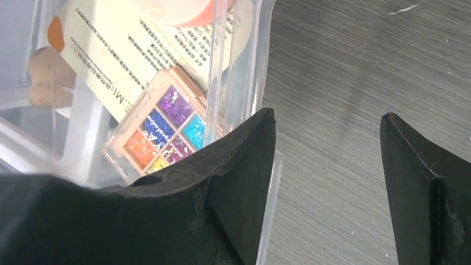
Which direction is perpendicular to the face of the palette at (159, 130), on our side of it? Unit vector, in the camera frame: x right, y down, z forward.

x=-0.52, y=0.30, z=-0.80

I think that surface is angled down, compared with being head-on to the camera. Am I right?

Yep.

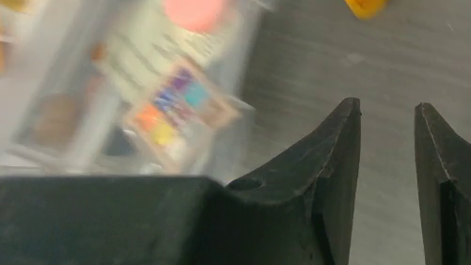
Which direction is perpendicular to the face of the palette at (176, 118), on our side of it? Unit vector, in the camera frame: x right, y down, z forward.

x=-0.52, y=-0.10, z=-0.85

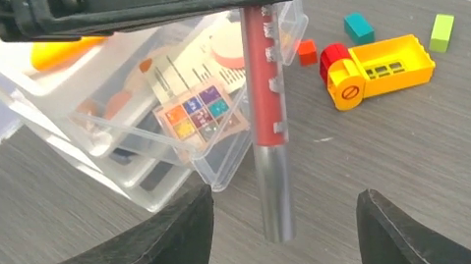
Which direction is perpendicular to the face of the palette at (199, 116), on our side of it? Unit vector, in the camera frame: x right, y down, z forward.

x=-0.24, y=-0.48, z=-0.84

